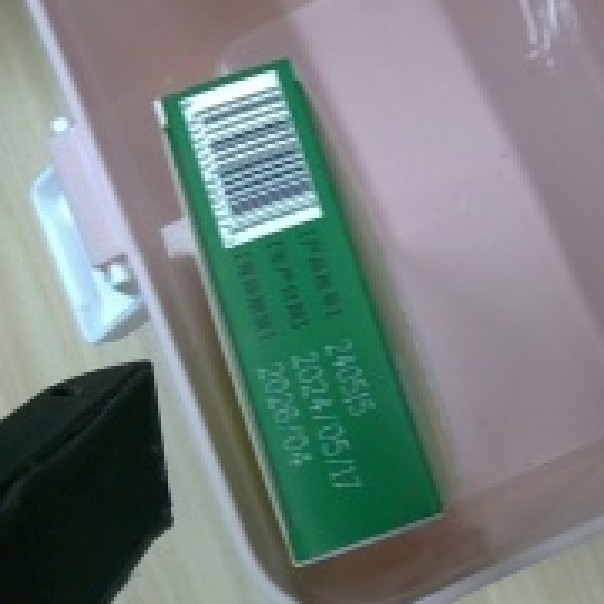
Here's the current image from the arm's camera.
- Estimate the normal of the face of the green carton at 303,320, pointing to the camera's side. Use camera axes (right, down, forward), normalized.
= [-0.24, -0.19, -0.95]
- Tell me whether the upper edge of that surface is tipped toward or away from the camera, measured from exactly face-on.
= away
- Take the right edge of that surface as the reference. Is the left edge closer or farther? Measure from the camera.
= farther
